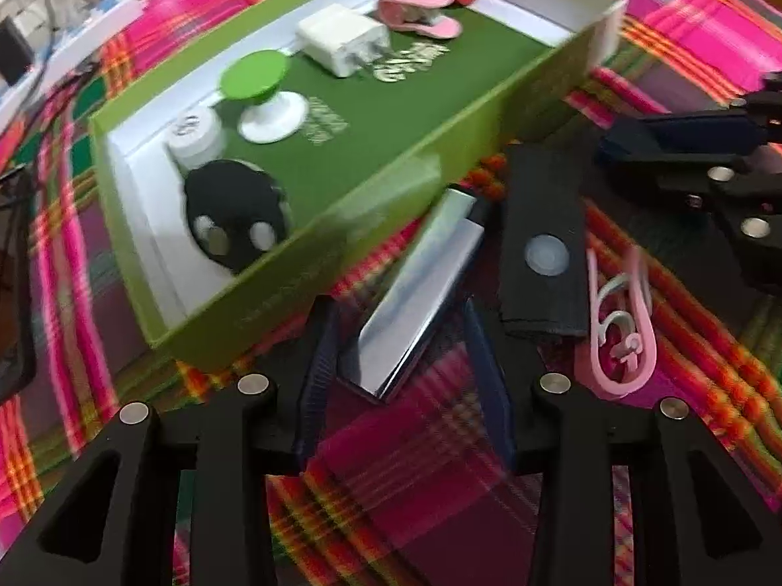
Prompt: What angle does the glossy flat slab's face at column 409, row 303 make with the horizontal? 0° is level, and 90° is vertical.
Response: 2°

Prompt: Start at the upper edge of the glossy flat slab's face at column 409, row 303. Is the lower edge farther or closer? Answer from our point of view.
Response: Closer

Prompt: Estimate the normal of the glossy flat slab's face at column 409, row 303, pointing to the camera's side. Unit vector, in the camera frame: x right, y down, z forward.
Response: x=-0.14, y=-0.33, z=-0.93

